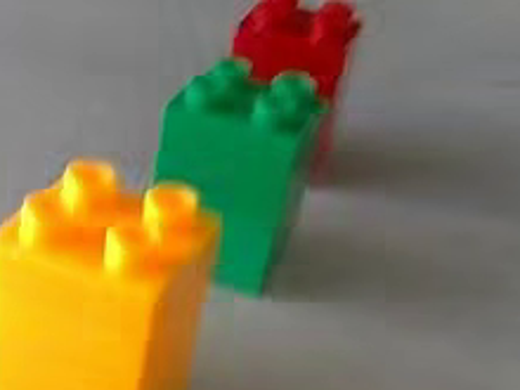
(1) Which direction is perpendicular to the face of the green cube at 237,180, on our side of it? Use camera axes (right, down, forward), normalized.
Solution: x=-0.15, y=0.22, z=-0.96
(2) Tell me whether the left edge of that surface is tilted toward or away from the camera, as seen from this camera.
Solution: away
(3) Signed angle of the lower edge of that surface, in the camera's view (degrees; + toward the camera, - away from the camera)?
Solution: -12
